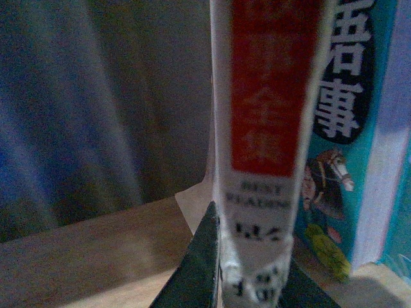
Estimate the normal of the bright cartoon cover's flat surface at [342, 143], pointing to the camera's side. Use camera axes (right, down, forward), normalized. (-0.94, 0.23, -0.26)
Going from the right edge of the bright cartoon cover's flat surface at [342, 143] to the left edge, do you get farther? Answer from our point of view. Yep
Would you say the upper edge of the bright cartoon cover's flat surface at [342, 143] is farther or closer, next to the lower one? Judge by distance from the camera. Closer
